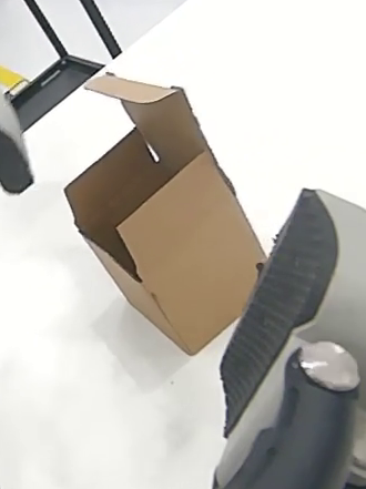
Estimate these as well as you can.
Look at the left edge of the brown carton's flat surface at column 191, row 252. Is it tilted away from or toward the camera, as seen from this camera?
toward
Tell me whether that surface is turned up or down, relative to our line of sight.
down
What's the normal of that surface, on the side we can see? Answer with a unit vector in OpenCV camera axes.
x=0.54, y=0.38, z=-0.75
